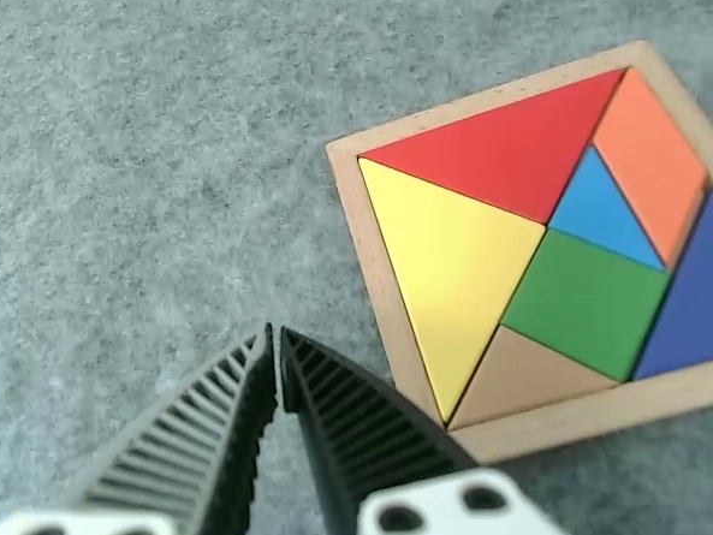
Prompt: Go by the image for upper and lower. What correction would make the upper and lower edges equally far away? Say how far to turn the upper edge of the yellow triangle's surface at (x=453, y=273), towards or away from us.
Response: turn it towards us by 22°

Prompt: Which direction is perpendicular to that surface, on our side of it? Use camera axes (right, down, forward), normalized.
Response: x=-0.18, y=-0.39, z=-0.91

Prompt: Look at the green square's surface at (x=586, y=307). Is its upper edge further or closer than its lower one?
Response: further

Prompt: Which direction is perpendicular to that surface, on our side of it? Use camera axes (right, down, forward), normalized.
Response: x=-0.16, y=-0.40, z=-0.90

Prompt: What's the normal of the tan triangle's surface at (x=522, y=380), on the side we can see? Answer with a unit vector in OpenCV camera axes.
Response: x=-0.16, y=-0.38, z=-0.91

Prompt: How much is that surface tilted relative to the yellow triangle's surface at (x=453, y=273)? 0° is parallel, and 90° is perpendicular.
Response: 1°

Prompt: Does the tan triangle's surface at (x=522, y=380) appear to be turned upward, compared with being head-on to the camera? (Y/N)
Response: Y

